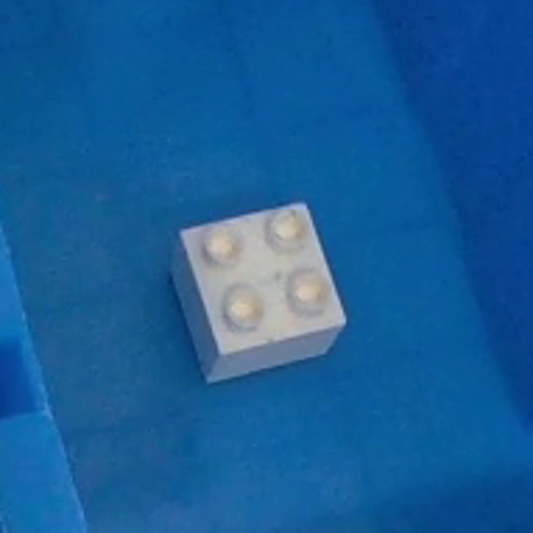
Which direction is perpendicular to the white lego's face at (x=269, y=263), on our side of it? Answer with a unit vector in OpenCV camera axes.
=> [0.14, -0.36, -0.92]
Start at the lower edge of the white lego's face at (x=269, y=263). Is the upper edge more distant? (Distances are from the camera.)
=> yes
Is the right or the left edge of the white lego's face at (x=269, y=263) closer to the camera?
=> the left edge
